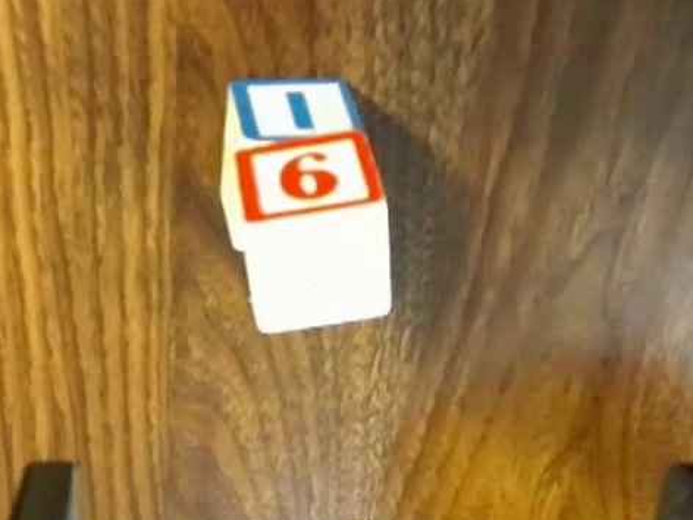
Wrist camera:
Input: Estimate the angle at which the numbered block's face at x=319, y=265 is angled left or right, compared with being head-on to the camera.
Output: right by 12 deg
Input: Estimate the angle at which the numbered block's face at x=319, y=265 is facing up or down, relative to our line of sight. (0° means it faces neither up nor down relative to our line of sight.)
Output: down by 32 deg
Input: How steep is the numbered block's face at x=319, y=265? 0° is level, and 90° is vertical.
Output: 6 deg
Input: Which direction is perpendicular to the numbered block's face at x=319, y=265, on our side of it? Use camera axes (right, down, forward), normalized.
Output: [0.20, 0.51, -0.84]
